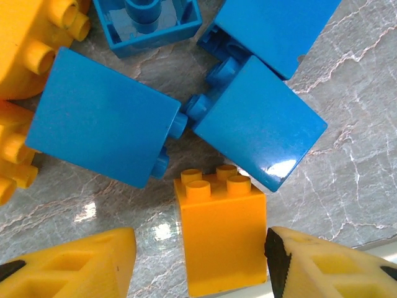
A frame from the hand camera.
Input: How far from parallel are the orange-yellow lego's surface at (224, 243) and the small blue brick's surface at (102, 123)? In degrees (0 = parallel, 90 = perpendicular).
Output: 3°
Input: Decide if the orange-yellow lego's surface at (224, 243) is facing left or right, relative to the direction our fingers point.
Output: right
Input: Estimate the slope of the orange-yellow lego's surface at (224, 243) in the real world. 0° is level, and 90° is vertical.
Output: 2°
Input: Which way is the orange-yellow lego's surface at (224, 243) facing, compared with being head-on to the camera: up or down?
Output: down
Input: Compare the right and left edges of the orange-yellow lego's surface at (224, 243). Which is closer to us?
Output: left
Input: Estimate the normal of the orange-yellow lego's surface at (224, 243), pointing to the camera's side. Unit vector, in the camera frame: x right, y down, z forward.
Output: x=0.14, y=0.18, z=-0.97
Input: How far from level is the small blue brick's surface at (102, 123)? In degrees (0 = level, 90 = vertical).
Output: 1°
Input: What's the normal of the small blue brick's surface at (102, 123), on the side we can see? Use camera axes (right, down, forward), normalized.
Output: x=0.17, y=0.21, z=-0.96
